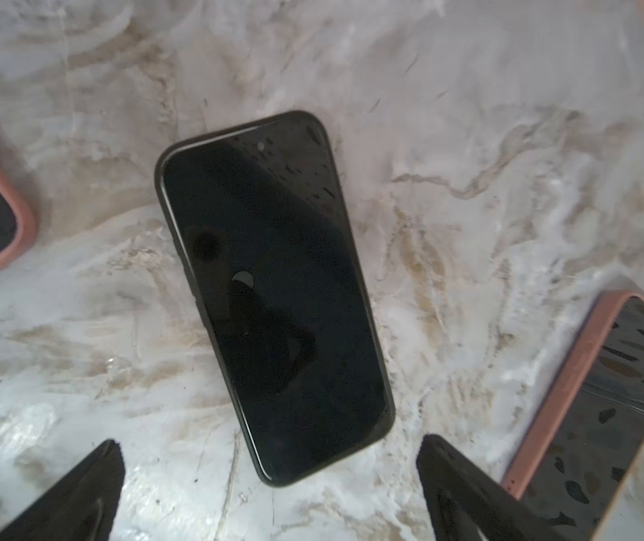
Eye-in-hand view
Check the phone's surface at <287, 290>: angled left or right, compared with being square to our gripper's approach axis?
Right.
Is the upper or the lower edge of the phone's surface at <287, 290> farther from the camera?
Lower.
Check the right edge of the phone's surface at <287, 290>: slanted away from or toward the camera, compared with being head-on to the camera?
Away.
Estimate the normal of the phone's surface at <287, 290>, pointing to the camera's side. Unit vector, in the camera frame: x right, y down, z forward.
x=0.35, y=0.08, z=-0.93
